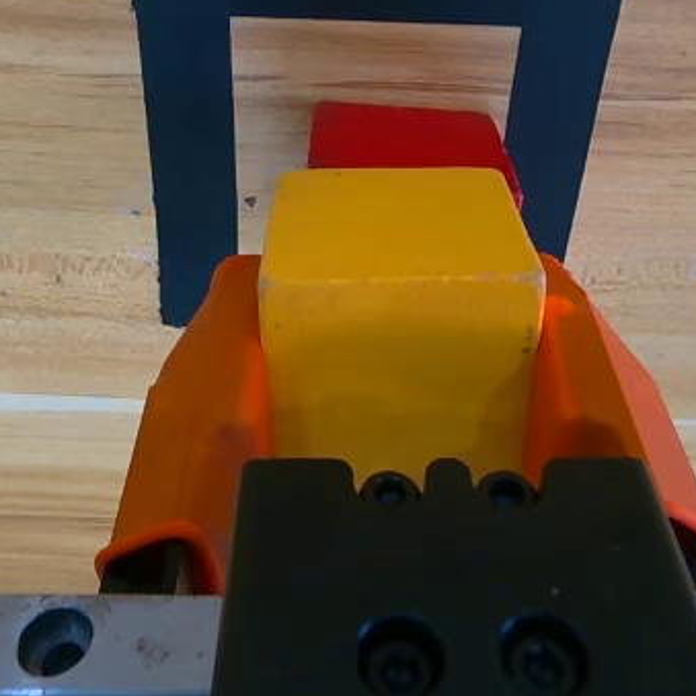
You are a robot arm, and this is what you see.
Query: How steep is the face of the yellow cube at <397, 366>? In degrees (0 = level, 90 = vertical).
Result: 5°
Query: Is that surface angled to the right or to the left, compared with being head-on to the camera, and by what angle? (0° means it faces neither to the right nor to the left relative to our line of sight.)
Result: right by 4°
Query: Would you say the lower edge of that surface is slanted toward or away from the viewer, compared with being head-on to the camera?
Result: away
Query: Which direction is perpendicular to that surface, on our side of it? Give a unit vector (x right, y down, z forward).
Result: (0.00, 0.56, -0.83)
